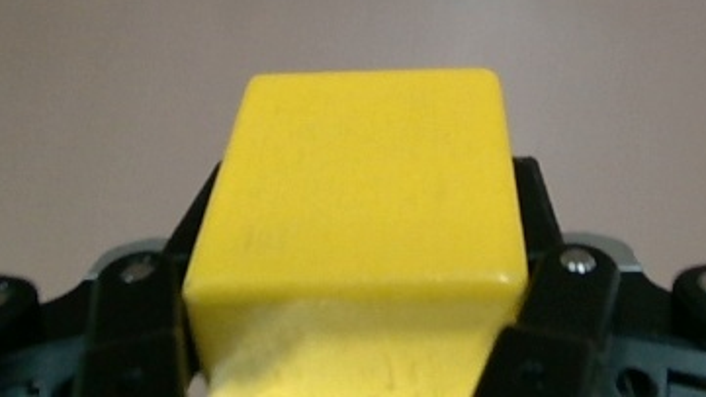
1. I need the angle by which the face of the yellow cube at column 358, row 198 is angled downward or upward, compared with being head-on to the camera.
48 degrees upward
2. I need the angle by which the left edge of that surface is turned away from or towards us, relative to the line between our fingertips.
2 degrees away from us
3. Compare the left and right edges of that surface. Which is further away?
the left edge
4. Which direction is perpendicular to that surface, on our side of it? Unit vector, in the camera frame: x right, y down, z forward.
(-0.10, -0.75, -0.66)
